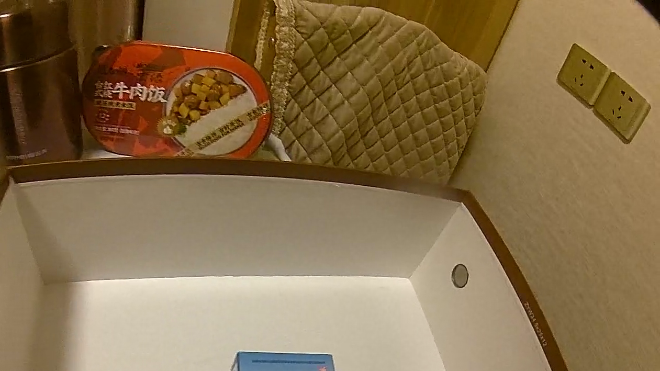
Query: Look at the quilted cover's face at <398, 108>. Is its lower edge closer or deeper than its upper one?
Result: deeper
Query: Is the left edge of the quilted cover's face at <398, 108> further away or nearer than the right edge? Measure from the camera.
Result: nearer
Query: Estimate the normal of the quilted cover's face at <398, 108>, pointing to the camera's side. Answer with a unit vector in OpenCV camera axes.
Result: [0.50, 0.50, -0.71]
